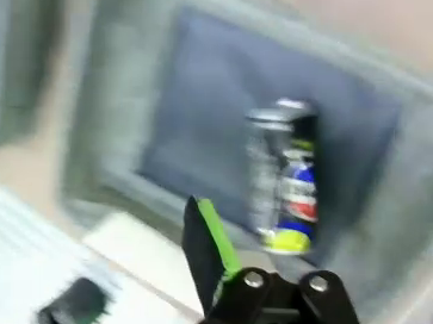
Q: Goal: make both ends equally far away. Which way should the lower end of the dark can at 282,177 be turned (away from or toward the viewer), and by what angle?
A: turn it 19 degrees toward the viewer
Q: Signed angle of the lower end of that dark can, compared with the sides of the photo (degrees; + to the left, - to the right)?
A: -1
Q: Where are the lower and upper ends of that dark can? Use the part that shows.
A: 282,254 and 279,99
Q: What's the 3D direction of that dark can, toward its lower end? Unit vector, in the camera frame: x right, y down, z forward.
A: [0.08, 0.96, 0.27]
